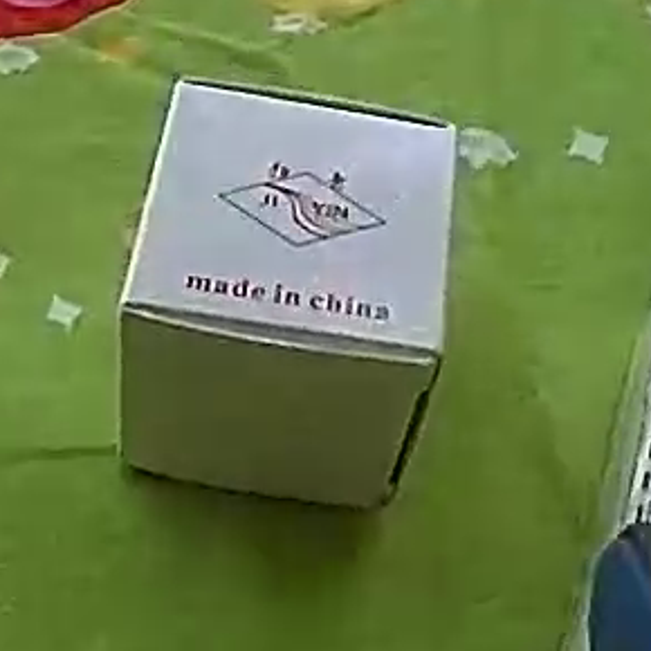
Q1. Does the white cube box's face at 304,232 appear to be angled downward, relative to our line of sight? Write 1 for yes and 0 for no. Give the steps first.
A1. Normal (right, down, forward): x=0.12, y=-0.54, z=-0.83
Result: 0

